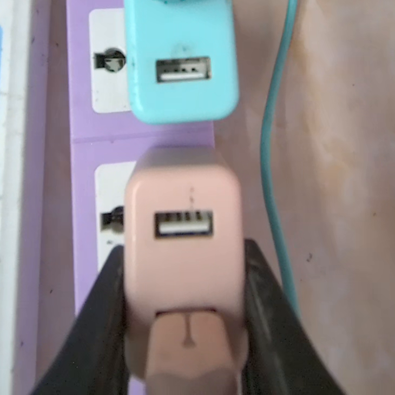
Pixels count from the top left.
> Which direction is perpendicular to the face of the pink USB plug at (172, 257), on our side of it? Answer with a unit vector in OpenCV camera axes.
(0.08, 0.18, -0.98)
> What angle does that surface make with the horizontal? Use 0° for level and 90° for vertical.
5°
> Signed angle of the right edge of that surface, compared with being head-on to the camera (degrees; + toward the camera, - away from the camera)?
-1
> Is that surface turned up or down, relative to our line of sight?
down
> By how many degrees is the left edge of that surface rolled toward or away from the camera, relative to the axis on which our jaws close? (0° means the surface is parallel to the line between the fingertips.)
toward the camera by 2°
